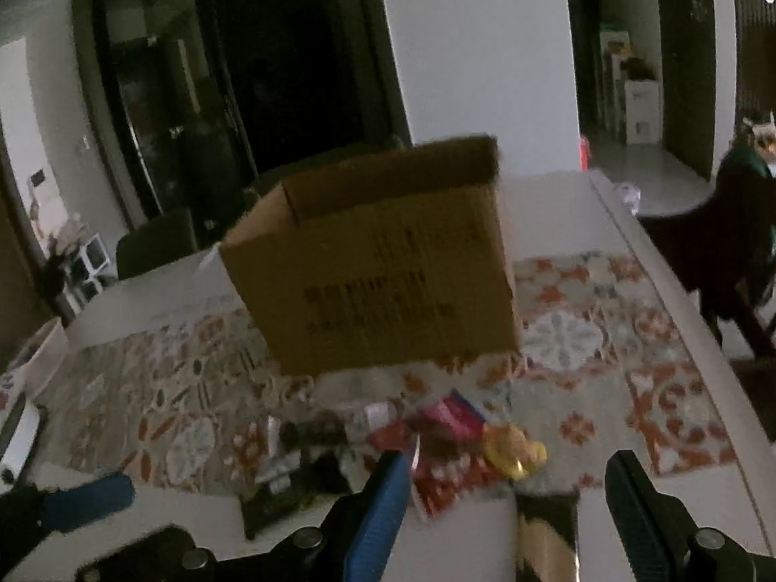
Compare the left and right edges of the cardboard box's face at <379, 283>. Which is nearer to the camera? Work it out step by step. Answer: Normal (right, down, forward): x=-0.18, y=0.60, z=-0.78
Result: right
